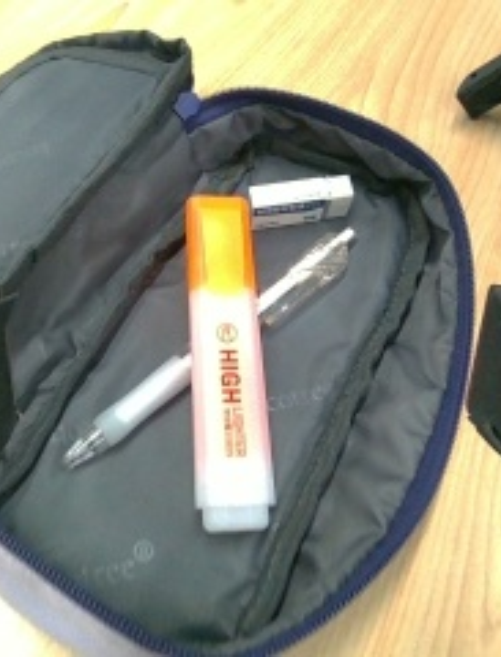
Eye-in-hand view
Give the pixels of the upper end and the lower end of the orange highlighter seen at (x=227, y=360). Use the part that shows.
(x=215, y=194) and (x=239, y=530)
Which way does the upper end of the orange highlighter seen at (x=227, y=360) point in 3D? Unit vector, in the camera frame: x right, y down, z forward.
x=-0.08, y=-0.92, z=0.38
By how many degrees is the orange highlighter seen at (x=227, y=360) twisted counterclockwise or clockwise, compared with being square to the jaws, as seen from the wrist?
Counterclockwise by 4 degrees
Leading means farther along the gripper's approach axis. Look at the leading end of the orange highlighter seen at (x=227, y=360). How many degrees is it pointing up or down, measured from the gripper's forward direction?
Up by 50 degrees
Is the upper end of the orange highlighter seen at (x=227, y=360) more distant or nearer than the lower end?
More distant
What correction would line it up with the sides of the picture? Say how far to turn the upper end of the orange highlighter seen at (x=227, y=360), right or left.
Turn it right by 4 degrees
